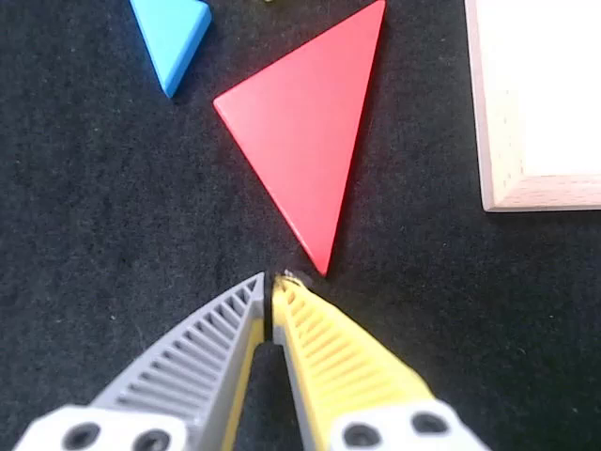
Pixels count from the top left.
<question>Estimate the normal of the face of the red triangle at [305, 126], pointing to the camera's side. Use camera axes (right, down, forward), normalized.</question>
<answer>x=0.00, y=-0.11, z=-0.99</answer>
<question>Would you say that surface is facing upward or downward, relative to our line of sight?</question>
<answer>Upward</answer>
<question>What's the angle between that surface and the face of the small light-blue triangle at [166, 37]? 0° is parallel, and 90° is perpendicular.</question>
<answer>4°</answer>
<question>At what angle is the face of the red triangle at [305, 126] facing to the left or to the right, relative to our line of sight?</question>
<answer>To the right by 1°</answer>
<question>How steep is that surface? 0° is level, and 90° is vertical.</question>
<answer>2°</answer>
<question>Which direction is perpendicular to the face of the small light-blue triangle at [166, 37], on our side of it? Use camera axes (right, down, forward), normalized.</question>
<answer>x=-0.01, y=-0.04, z=-1.00</answer>
